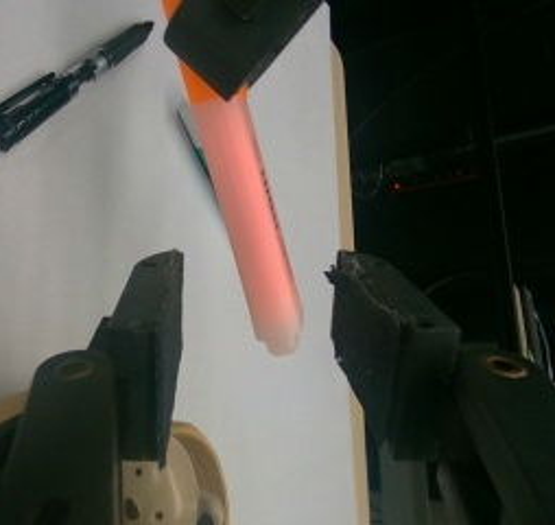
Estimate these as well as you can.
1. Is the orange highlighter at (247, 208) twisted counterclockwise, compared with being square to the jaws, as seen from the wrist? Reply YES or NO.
YES
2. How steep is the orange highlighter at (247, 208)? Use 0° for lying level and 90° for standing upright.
3 degrees
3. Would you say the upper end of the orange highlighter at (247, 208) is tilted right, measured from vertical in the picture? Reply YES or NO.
NO
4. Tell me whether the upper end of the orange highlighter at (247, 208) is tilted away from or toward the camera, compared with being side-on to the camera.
Toward the camera
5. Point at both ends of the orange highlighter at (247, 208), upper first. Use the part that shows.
(202, 57) and (290, 353)
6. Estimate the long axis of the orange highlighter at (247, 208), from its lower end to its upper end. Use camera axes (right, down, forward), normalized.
(-0.26, -0.91, -0.32)
